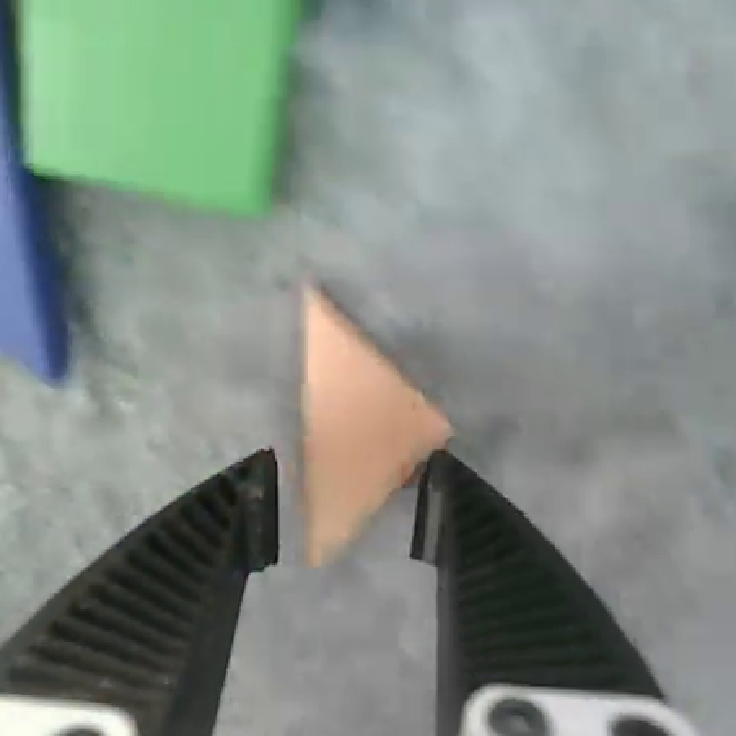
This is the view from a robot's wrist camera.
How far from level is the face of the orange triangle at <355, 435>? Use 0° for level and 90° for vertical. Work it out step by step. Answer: Normal (right, down, forward): (0.02, 0.43, -0.90)
Up: (0.00, 0.46, -0.89)
Result: 2°.
